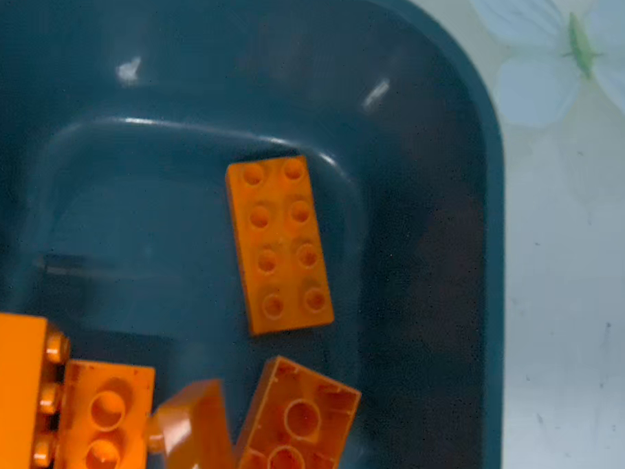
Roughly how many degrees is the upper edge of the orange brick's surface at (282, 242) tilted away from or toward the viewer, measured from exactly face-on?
15 degrees away from the viewer
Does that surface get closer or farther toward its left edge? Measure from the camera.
closer
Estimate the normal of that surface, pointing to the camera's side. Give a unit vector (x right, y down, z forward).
[0.26, -0.27, -0.93]
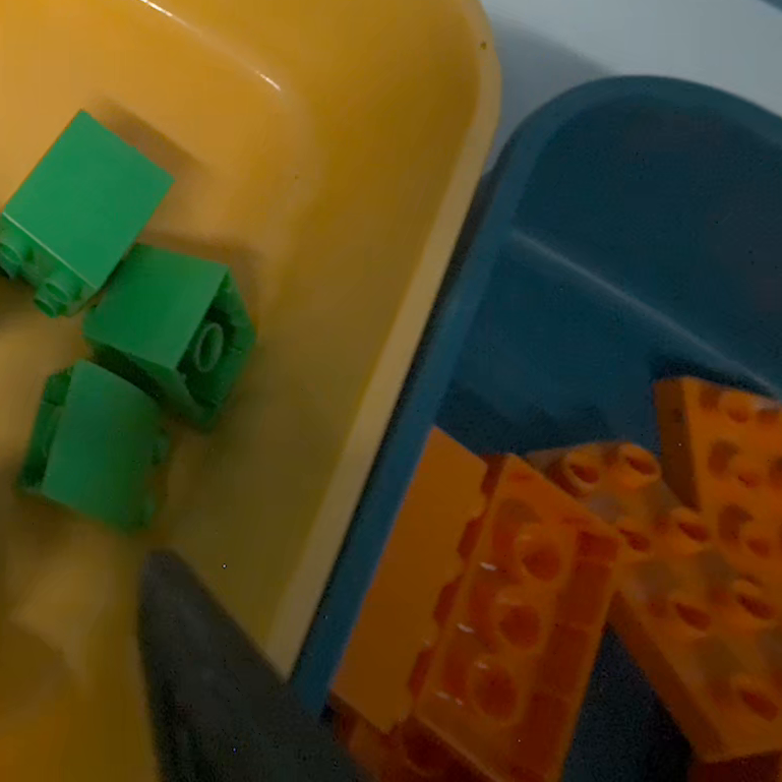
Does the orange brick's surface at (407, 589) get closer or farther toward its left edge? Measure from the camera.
closer
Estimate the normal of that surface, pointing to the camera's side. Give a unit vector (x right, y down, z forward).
[0.63, -0.12, -0.76]
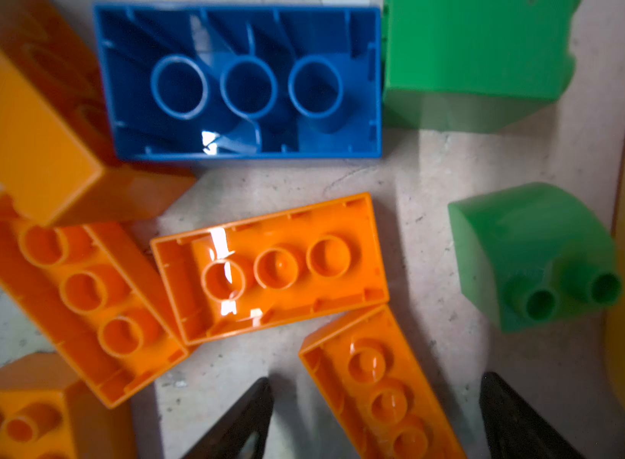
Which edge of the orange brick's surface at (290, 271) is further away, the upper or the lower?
the lower edge
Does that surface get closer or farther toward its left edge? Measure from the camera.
farther
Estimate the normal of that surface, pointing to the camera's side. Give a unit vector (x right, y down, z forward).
[-0.19, 0.12, -0.97]
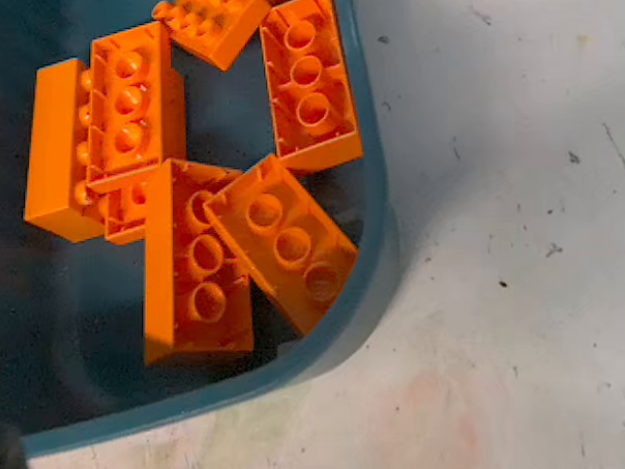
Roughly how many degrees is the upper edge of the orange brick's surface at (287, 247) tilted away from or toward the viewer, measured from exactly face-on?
22 degrees away from the viewer
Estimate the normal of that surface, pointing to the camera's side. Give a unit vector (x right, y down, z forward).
[-0.03, -0.38, -0.92]
